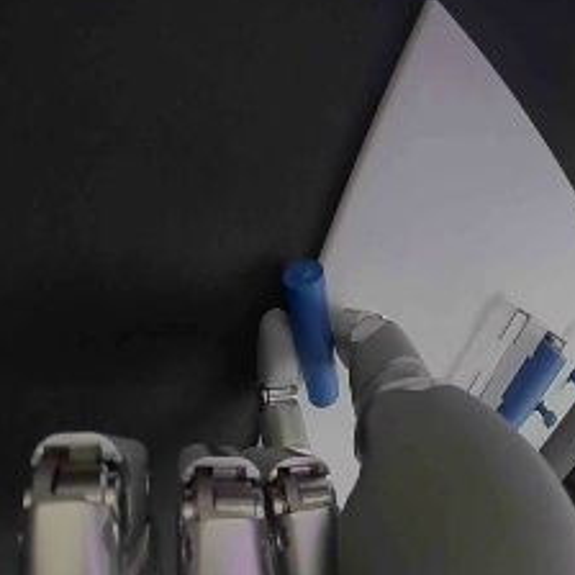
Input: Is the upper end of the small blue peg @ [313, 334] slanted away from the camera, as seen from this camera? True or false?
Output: False.
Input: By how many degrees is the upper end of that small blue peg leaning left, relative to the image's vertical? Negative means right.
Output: 11
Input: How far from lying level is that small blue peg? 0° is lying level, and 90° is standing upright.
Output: 5°.
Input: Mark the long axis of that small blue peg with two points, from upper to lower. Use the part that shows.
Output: [299, 261] and [326, 407]
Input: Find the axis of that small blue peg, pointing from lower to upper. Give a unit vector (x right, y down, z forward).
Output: [-0.23, -0.86, -0.46]
